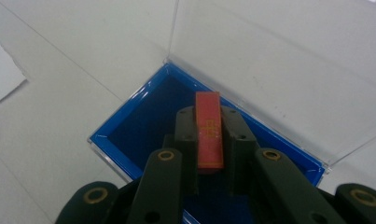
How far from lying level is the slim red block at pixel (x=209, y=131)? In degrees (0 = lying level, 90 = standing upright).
1 deg
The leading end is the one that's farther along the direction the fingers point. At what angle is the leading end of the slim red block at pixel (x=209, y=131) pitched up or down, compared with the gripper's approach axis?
up by 49 deg
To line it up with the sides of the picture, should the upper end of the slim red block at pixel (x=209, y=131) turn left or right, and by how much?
turn it right by 3 deg
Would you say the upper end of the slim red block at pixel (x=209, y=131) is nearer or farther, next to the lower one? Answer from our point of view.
farther
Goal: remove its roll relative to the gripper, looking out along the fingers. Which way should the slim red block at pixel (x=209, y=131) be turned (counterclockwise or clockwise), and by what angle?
turn it clockwise by 1 deg
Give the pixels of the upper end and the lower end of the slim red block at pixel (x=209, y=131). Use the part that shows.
(x=207, y=91) and (x=210, y=173)
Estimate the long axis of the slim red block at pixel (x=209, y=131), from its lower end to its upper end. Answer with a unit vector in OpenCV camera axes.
(0.00, -0.92, 0.39)
